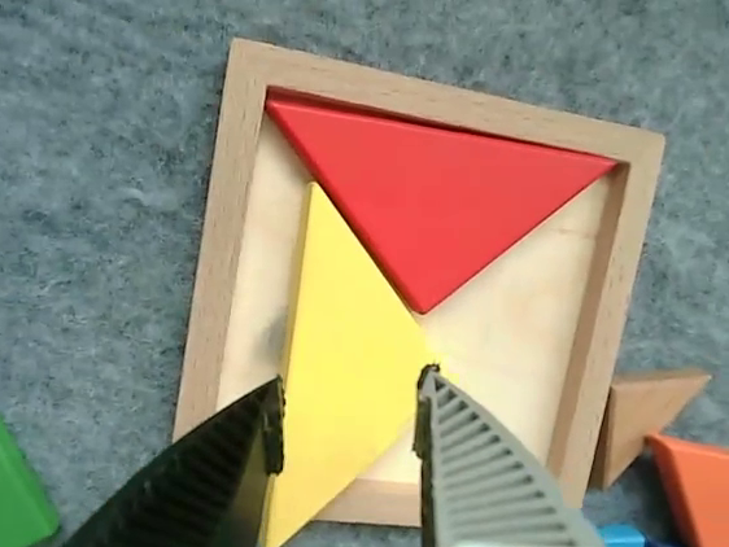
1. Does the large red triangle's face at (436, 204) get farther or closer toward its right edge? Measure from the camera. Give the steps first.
Normal (right, down, forward): (0.24, 0.03, -0.97)
Result: farther
